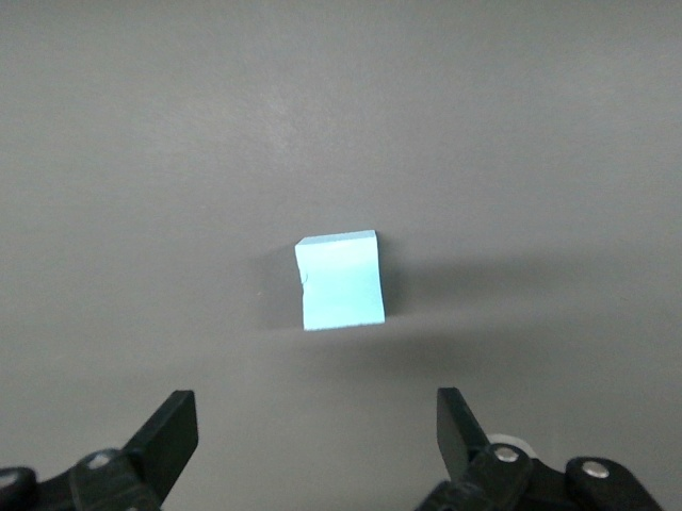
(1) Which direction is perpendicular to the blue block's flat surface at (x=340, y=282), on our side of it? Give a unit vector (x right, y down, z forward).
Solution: x=-0.07, y=0.07, z=-0.99
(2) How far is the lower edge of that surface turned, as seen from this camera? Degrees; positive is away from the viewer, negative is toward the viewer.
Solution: 8
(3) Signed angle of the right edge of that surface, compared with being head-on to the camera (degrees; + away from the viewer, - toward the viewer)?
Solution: -4
